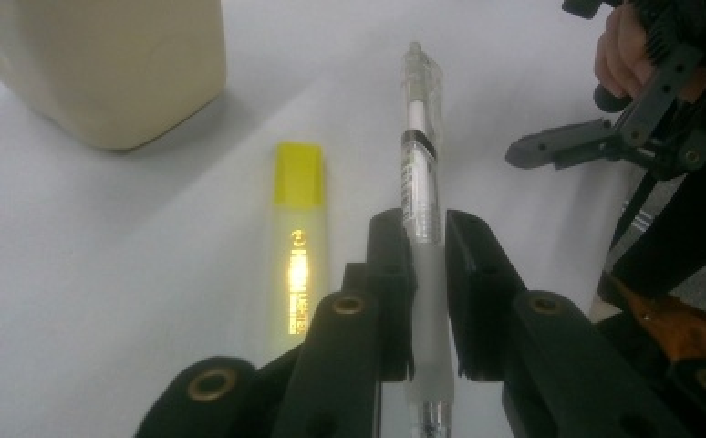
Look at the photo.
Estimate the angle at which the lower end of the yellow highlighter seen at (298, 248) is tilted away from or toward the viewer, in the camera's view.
Toward by 30°.
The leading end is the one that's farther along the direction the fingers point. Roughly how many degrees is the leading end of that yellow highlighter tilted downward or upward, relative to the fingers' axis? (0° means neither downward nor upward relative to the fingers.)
Up by 41°.
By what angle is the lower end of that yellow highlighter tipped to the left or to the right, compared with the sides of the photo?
Left by 2°.
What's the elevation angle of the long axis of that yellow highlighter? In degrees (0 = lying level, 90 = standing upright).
1°.
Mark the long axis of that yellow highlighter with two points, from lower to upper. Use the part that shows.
(294, 356) and (302, 143)
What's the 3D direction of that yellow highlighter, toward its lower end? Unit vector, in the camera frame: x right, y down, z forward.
(0.04, 0.85, -0.53)
